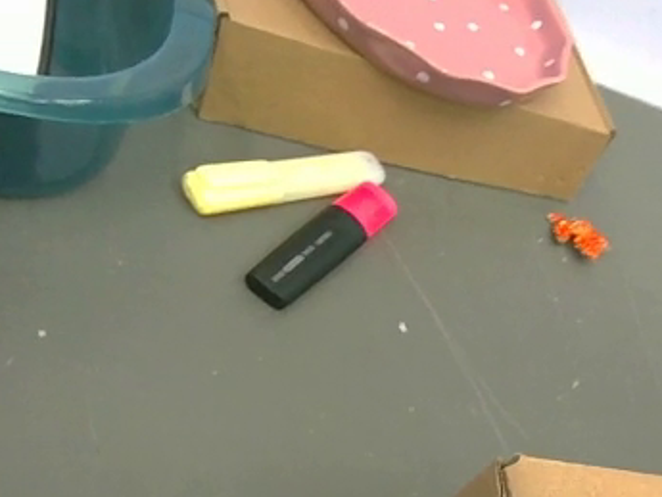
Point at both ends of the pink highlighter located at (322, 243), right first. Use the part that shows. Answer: (387, 191) and (257, 297)
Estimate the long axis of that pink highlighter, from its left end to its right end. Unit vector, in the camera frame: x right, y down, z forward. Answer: [0.58, -0.49, 0.65]
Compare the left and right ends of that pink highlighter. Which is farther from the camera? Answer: Right
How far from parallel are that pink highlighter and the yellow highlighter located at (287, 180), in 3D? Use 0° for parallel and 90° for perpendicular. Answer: 21 degrees
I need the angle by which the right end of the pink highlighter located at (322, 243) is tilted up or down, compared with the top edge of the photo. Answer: 39 degrees up
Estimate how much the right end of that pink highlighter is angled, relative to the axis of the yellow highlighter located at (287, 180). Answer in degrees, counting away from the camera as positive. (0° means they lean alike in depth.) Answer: 5
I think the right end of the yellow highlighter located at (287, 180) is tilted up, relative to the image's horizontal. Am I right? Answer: Yes
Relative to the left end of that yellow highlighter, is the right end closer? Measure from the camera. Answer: No
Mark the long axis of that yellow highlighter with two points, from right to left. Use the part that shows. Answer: (383, 166) and (184, 194)
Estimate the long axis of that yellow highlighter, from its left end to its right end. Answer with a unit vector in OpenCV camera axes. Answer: [0.79, -0.20, 0.58]
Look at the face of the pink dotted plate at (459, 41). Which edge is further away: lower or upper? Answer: Upper
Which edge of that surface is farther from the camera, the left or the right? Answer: Right
